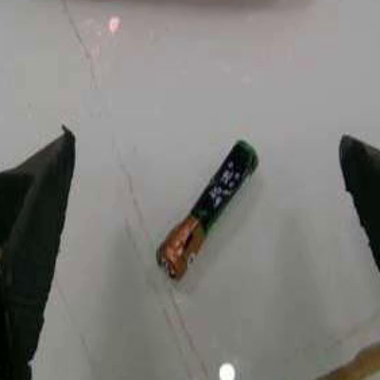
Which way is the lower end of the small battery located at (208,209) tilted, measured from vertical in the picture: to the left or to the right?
Left
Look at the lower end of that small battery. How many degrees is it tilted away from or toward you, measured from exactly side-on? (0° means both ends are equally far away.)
Toward by 24 degrees
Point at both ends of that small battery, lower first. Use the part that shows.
(164,271) and (252,147)
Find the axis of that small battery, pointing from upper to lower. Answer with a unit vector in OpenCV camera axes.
[-0.65, 0.65, -0.40]
